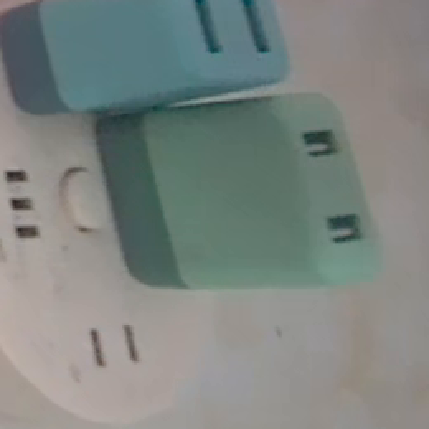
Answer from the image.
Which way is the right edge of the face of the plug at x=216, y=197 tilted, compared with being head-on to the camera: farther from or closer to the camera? closer to the camera
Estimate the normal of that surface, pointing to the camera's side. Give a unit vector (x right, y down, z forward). (-0.50, 0.13, -0.86)
